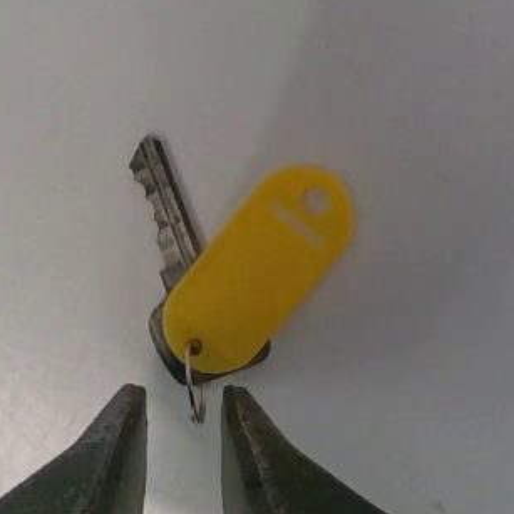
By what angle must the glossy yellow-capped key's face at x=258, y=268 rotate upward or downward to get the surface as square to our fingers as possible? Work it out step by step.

Normal (right, down, forward): x=0.06, y=0.02, z=-1.00
Fingers: x=-0.07, y=-0.72, z=0.69
Result: turn it 45° down

